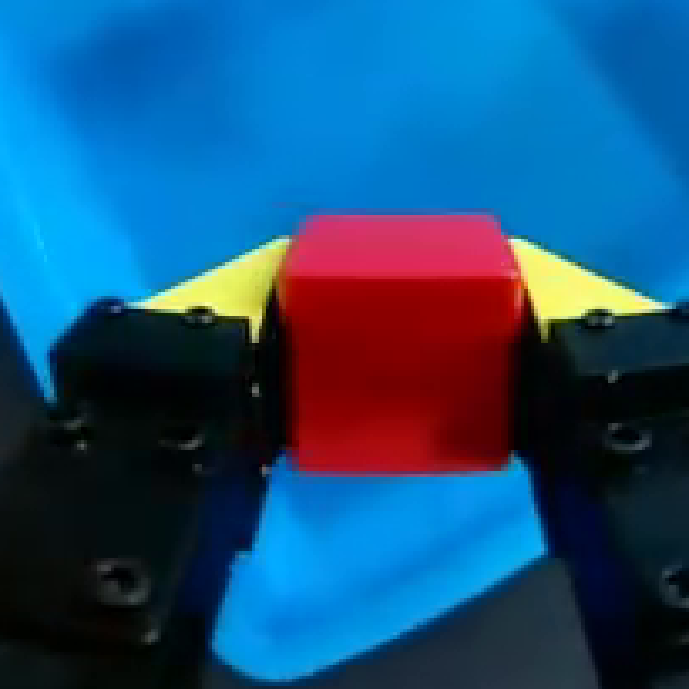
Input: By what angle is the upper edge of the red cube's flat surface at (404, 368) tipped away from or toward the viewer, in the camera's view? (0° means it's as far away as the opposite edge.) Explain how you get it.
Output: Normal (right, down, forward): (-0.04, 0.38, -0.92)
Result: toward by 25°
